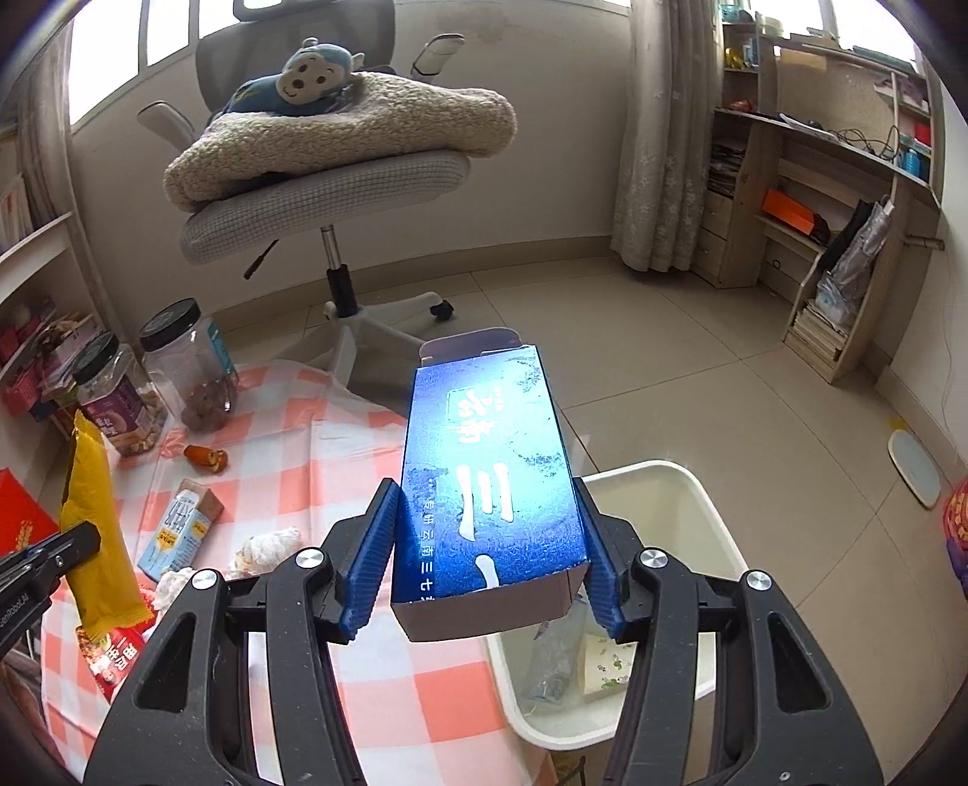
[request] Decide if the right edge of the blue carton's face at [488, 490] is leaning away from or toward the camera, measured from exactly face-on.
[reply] toward
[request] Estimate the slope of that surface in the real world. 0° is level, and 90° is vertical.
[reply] 8 degrees
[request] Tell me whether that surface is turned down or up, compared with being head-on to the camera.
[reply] up
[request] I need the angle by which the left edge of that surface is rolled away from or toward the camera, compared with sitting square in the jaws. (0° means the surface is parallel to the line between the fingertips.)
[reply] away by 10 degrees
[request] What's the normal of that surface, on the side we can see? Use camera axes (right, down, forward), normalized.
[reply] x=-0.18, y=-0.75, z=-0.64
